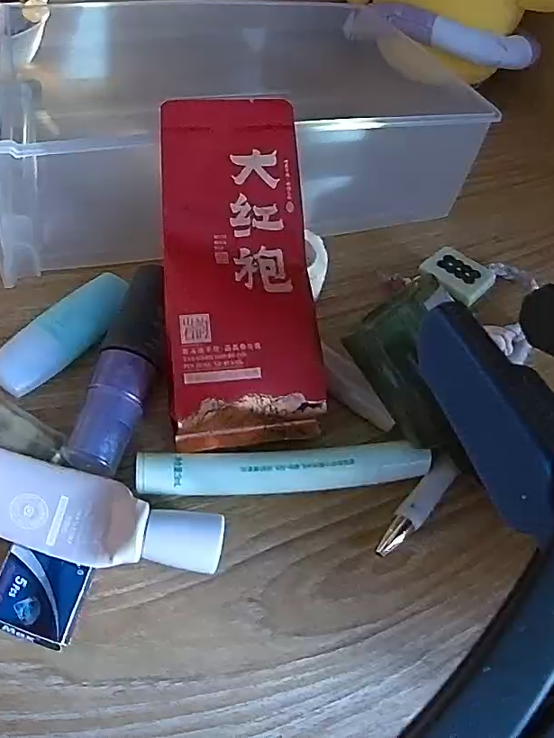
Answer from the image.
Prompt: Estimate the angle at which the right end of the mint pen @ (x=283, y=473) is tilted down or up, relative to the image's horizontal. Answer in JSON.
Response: {"direction": "up", "degrees": 4}

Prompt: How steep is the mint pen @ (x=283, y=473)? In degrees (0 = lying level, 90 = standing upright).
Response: 0 deg.

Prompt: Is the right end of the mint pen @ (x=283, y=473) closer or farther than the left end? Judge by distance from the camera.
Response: Farther.

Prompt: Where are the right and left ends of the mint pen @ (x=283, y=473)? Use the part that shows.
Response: (x=431, y=454) and (x=134, y=476)

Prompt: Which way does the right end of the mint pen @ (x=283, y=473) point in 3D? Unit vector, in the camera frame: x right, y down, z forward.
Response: (0.97, -0.02, 0.22)

